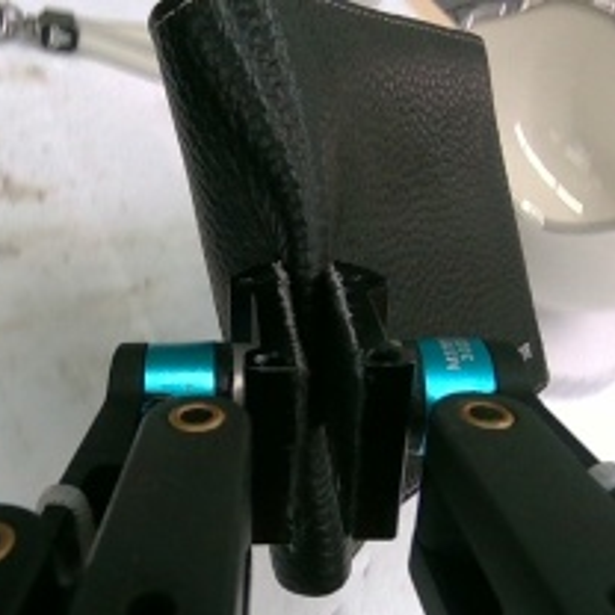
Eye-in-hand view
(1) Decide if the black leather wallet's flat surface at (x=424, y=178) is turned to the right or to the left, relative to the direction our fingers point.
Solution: Right.
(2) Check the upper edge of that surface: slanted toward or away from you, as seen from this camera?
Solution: Away.
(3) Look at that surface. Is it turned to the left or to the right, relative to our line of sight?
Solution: Right.
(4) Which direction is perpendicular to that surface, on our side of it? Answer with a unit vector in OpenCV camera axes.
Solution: x=0.51, y=-0.12, z=-0.85
